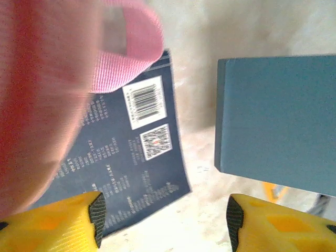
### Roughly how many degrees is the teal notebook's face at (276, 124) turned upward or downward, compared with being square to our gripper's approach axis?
up by 9°

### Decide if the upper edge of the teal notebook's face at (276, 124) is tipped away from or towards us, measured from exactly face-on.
towards

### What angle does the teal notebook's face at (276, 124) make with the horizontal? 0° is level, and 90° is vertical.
64°

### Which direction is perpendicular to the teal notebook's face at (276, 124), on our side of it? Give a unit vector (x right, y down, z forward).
(-0.52, 0.26, -0.82)

